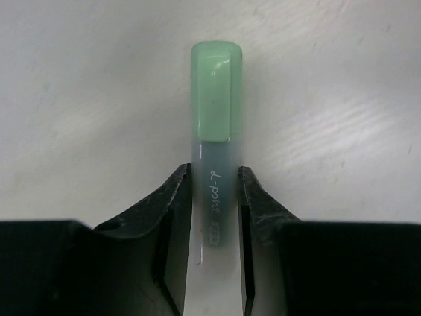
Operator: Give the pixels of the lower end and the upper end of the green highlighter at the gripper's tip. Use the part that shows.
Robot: column 214, row 279 and column 218, row 41
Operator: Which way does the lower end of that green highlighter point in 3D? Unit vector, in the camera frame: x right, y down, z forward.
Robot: [-0.01, 0.93, 0.37]
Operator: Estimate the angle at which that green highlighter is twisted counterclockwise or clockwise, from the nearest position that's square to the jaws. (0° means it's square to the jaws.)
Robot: CW by 2°
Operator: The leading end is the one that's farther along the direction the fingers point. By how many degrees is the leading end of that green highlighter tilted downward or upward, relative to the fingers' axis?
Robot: up by 58°
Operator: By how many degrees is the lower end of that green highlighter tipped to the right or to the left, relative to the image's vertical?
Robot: left by 1°
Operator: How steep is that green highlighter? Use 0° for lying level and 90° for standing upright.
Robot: 5°
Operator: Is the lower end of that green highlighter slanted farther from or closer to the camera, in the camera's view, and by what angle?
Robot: farther by 26°
